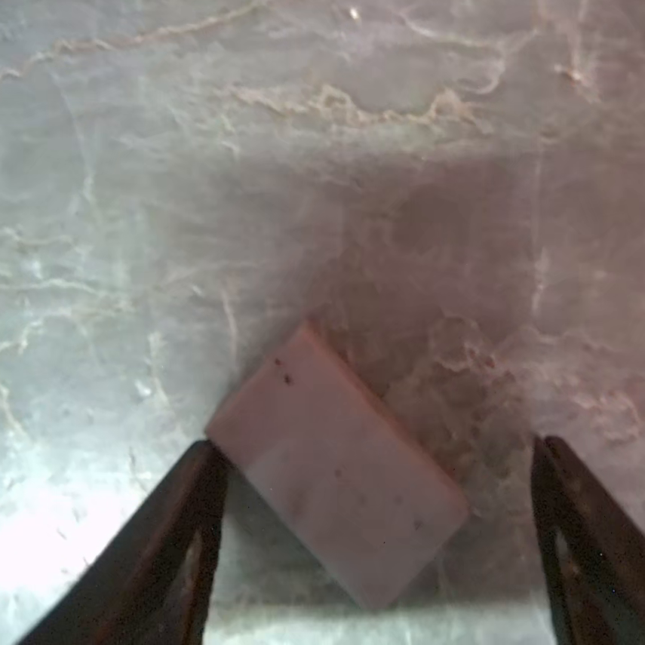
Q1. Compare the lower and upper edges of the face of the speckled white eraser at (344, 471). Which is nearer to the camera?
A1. upper

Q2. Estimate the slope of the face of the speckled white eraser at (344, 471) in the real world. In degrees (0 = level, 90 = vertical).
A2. 2°

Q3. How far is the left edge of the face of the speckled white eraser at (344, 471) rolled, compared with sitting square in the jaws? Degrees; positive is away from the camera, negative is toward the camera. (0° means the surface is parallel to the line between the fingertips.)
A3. -1

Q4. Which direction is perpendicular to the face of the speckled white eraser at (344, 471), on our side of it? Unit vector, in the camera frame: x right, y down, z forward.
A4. (-0.09, 0.23, -0.97)

